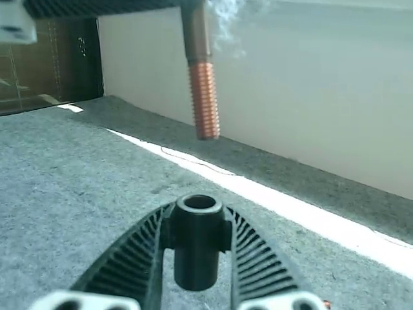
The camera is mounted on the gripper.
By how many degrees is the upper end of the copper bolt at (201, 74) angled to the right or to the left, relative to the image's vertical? 6° left
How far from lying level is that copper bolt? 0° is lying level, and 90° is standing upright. 70°
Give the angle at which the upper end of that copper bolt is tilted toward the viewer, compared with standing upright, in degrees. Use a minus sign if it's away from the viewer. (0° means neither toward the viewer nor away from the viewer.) -17
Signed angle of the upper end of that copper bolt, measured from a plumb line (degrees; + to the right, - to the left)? -10
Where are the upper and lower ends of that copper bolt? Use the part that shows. (193, 0) and (208, 139)
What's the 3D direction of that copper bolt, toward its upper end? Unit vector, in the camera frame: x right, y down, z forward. x=-0.11, y=-0.98, z=-0.17
